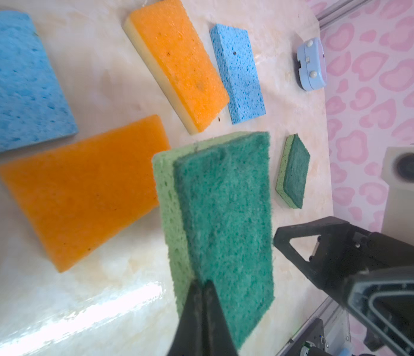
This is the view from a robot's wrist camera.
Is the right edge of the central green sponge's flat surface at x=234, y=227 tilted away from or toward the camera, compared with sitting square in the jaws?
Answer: Away from the camera.
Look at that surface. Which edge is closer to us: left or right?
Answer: The left edge.
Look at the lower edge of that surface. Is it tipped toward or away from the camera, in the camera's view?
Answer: Away from the camera.
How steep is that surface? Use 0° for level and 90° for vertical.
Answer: 11°.
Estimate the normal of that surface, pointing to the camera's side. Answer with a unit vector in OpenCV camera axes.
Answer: x=0.74, y=0.09, z=-0.67
